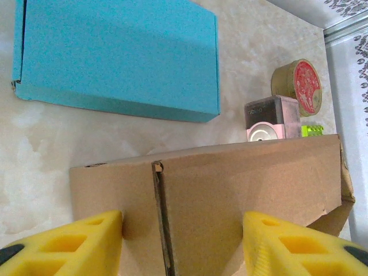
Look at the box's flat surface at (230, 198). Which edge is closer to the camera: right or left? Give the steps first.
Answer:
Normal (right, down, forward): (0.60, -0.09, -0.80)
Result: left
